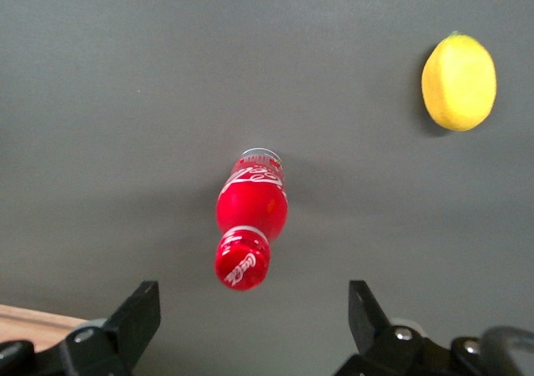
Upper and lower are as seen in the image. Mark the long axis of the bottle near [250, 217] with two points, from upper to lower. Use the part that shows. [265, 148] and [235, 289]
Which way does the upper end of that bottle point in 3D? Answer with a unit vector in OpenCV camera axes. x=0.08, y=-0.49, z=0.87
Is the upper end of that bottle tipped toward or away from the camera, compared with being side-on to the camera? Away
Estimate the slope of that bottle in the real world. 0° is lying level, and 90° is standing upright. 77°
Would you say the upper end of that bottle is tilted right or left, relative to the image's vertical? Right
